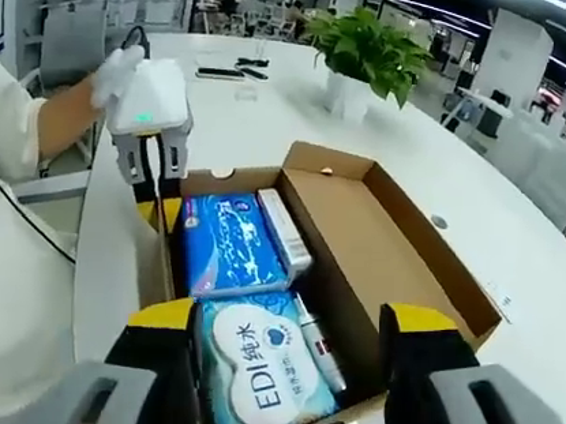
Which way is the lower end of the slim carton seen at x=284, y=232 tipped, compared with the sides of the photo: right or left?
right

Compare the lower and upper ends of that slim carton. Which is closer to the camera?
the lower end

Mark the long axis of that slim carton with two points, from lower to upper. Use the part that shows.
x=305, y=276 and x=264, y=188

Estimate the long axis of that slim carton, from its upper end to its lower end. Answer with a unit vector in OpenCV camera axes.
(0.34, 0.70, -0.63)

